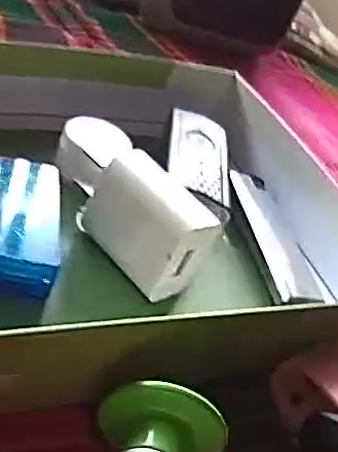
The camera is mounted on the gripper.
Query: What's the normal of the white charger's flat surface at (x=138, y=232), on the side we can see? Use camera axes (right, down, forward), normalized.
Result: [-0.62, 0.15, -0.77]
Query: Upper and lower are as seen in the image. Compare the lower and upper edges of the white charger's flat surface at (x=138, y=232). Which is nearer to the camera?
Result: upper
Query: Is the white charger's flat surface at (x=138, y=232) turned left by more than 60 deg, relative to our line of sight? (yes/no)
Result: no
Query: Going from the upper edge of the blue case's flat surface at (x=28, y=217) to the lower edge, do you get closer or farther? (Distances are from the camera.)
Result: closer
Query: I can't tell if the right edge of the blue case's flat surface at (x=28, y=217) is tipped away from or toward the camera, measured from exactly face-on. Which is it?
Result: away
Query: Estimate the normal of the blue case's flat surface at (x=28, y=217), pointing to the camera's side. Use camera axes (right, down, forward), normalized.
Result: [0.40, -0.72, -0.57]
